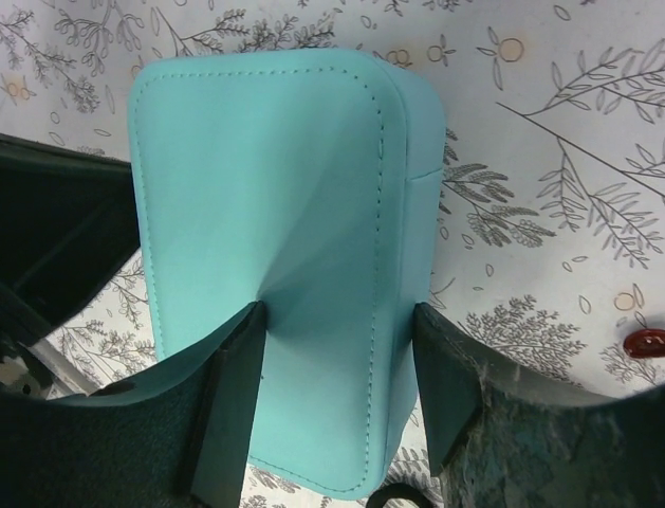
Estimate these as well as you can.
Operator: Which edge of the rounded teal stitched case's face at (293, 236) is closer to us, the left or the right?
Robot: the right edge
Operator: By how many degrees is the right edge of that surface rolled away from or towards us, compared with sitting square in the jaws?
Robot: towards us by 23°
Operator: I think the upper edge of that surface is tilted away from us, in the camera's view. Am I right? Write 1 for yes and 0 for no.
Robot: 0
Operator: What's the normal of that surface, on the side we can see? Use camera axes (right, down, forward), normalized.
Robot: x=-0.42, y=0.24, z=-0.88
